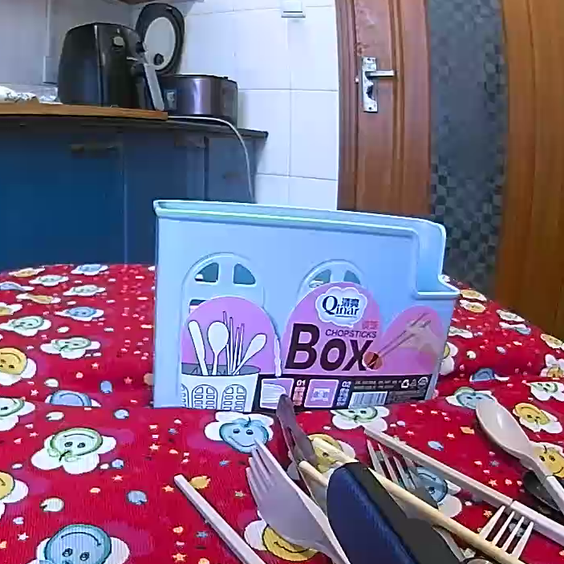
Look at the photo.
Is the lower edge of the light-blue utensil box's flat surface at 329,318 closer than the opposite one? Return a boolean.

false

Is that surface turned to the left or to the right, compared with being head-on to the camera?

to the right

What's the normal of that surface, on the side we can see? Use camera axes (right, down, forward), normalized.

x=0.30, y=0.26, z=-0.92

